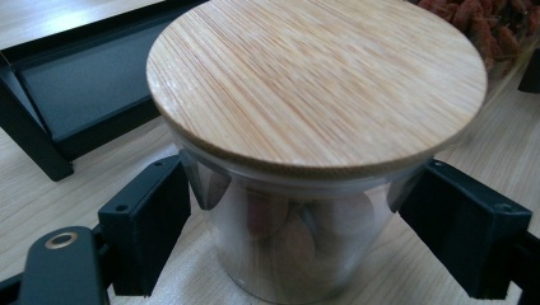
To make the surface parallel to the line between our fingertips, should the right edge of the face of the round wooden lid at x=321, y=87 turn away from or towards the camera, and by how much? 0 degrees
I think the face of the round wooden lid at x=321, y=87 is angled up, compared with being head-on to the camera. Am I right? yep
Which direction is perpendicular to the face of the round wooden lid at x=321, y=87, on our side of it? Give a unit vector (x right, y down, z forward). [0.00, -0.61, -0.79]
